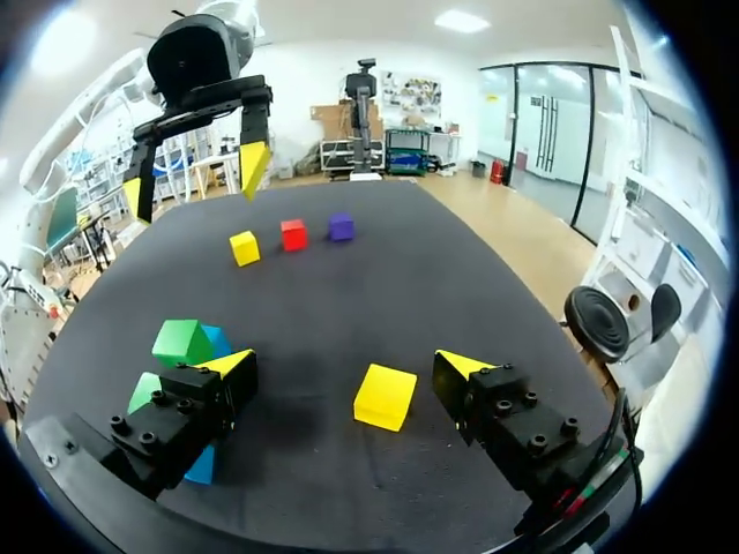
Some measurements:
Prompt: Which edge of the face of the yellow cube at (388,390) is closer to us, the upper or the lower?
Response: Lower

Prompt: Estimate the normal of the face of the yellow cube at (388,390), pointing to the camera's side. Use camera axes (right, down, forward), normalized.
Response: (0.02, -0.78, -0.62)

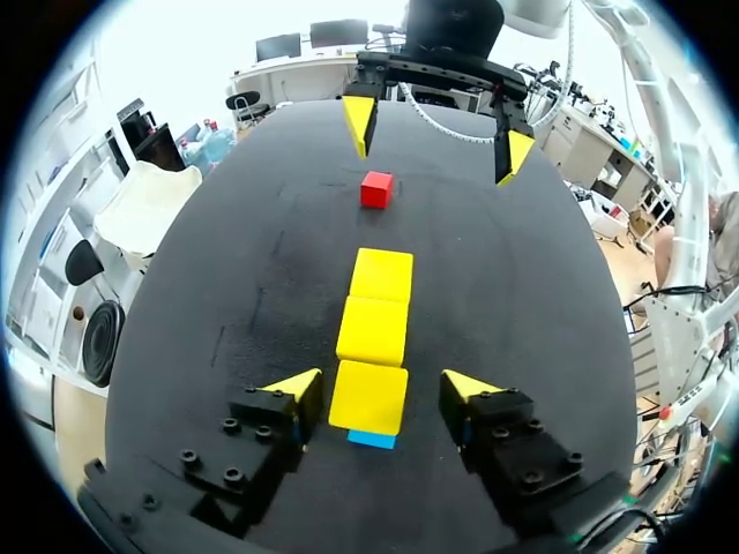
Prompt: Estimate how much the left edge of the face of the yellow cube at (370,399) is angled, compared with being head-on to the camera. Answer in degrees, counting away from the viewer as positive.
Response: 1

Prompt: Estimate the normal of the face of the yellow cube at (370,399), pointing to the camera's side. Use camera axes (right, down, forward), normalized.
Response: (-0.02, -0.54, -0.84)

